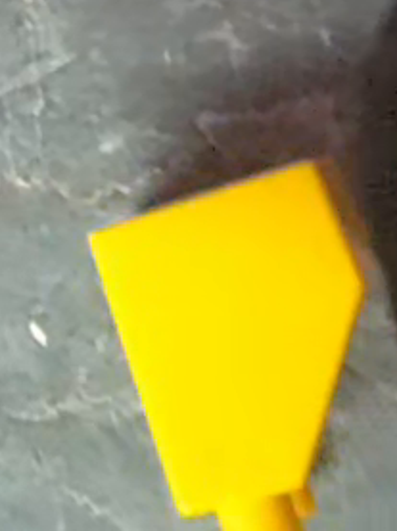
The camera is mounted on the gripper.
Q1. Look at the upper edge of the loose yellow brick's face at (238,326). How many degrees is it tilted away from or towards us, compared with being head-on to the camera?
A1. towards by 6°

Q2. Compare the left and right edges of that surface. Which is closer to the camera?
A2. right

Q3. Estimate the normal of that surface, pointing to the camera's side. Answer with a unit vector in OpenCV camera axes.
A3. [-0.18, 0.08, -0.98]

